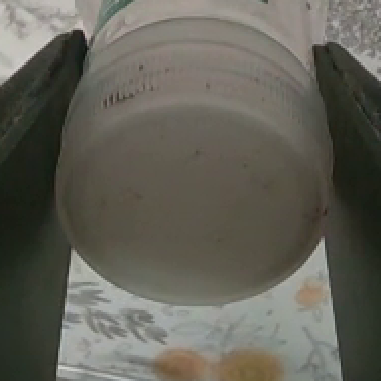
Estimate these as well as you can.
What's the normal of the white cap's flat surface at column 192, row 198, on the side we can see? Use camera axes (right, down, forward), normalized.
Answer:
x=-0.03, y=0.63, z=-0.78
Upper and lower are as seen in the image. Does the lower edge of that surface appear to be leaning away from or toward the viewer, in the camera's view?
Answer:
Away.
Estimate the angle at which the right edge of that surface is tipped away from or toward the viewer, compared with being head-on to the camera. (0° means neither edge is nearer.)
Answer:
Toward by 2 degrees.
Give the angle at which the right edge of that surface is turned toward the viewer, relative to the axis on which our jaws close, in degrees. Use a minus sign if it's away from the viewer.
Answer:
1
